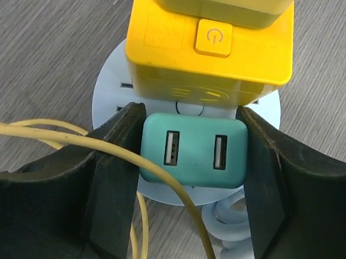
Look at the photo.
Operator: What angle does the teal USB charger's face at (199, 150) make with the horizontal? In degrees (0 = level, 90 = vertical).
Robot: 7 degrees
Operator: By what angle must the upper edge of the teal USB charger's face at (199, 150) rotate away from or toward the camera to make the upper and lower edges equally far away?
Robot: Turn it 4 degrees away from the camera
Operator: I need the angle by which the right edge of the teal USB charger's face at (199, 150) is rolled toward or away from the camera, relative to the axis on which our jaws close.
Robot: 3 degrees away from the camera
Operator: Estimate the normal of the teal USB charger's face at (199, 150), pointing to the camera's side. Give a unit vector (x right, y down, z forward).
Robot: [-0.01, 0.01, -1.00]
